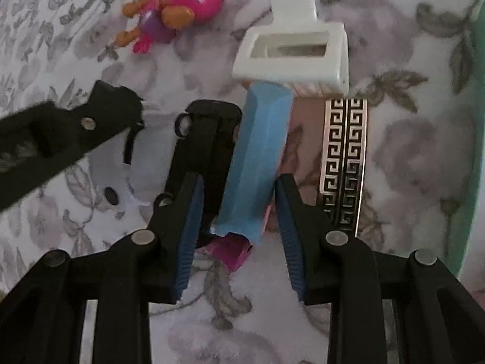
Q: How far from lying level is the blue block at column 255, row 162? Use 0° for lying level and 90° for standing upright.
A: 0 degrees
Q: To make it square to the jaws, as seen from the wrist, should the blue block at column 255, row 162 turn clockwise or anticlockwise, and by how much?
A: Turn it 13 degrees anticlockwise
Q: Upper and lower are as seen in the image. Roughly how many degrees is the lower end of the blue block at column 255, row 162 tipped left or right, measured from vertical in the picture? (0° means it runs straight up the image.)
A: 12 degrees left
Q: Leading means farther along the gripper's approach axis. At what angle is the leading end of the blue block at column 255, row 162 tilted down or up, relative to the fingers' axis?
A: 64 degrees up
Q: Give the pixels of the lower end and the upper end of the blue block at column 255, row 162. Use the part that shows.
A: column 237, row 240 and column 271, row 83
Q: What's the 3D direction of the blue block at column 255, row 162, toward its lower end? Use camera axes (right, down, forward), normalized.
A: [-0.21, 0.98, 0.06]
